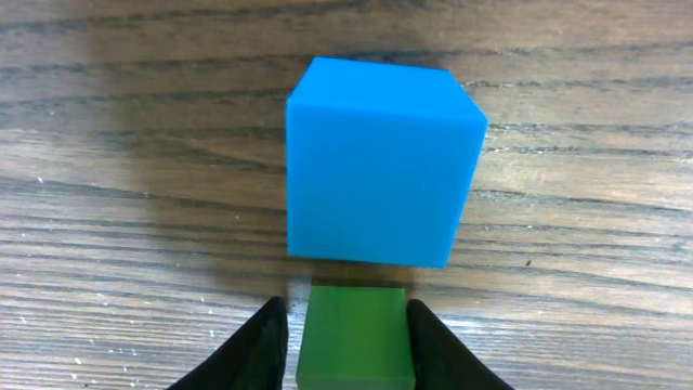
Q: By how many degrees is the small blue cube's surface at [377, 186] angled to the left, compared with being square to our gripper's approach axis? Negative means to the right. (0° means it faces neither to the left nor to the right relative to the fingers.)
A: 3
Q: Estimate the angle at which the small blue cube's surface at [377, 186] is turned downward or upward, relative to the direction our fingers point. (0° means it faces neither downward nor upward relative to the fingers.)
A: Down by 2 degrees
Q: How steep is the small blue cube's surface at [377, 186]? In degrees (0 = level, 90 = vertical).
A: 2 degrees
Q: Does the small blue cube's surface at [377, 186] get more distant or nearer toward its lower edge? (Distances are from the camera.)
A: More distant
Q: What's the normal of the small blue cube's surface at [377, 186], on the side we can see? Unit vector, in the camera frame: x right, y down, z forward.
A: (-0.07, 0.49, -0.87)
